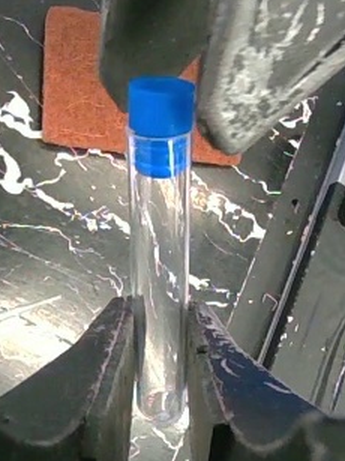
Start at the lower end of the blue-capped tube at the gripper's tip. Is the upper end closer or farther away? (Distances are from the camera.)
closer
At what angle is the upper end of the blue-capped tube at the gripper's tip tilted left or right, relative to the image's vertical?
0°
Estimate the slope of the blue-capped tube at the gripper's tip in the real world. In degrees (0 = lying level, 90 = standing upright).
41°
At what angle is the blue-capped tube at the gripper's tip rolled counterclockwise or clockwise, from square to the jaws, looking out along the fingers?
1° counterclockwise
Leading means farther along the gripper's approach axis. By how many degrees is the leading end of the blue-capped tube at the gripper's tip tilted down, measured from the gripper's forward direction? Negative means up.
-75
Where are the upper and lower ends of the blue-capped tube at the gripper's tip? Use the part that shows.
(x=160, y=77) and (x=161, y=425)
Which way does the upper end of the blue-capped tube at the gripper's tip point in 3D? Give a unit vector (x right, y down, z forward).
(0.01, -0.83, -0.55)
